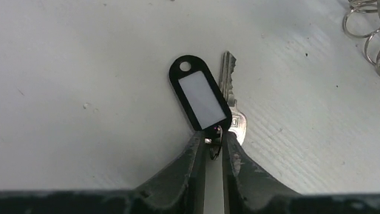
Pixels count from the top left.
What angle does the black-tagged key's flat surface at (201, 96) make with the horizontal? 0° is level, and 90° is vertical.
5°.
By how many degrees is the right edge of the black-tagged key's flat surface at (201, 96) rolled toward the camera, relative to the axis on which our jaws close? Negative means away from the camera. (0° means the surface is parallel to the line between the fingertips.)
-6
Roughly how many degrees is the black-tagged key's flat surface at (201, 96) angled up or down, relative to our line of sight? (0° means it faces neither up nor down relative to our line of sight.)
17° up.
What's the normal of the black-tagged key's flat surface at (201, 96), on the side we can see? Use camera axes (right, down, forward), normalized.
(0.01, -0.26, -0.97)
